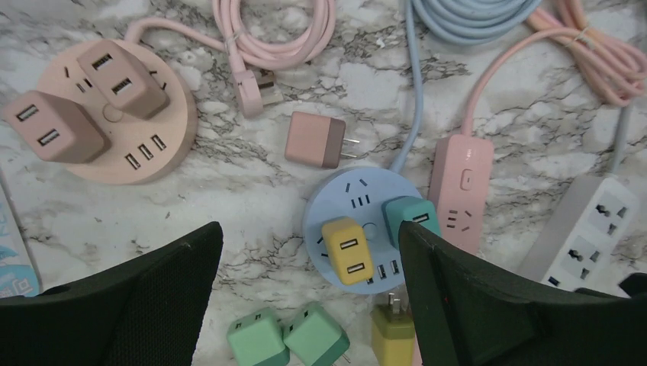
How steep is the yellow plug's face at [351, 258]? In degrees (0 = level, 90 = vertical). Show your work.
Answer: Normal (right, down, forward): [0.15, 0.03, -0.99]
Up: [0.13, 0.04, -0.99]
Result: 1°
